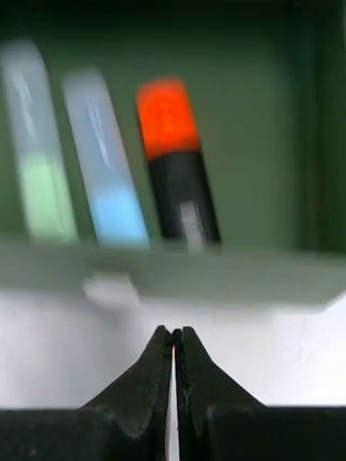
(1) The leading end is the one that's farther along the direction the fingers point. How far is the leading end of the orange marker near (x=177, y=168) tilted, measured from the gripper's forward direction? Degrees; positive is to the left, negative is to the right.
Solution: 8
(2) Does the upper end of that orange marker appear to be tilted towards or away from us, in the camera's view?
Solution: Away.
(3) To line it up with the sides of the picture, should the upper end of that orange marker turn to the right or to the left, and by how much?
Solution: Turn it right by 9°.
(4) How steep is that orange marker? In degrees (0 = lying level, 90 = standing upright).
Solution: 3°.
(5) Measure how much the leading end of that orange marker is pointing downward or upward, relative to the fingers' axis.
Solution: Up by 23°.
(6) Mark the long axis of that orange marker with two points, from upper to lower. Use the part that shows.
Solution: (x=163, y=79) and (x=191, y=250)
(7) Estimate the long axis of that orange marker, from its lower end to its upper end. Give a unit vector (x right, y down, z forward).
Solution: (-0.13, -0.90, 0.41)
